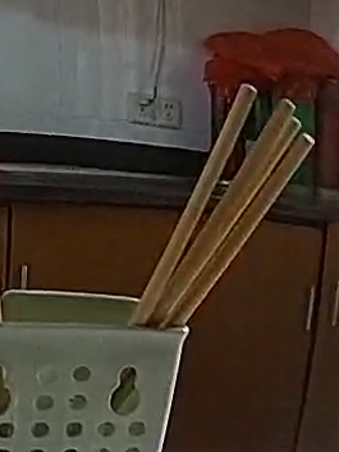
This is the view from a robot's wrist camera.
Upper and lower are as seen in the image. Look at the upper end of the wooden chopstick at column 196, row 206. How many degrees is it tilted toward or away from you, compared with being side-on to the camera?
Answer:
toward by 4°
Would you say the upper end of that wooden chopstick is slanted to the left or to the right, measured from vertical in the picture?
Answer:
right
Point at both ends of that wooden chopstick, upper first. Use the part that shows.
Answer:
column 251, row 85 and column 136, row 326
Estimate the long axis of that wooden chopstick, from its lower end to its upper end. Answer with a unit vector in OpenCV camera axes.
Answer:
x=0.46, y=-0.88, z=-0.11
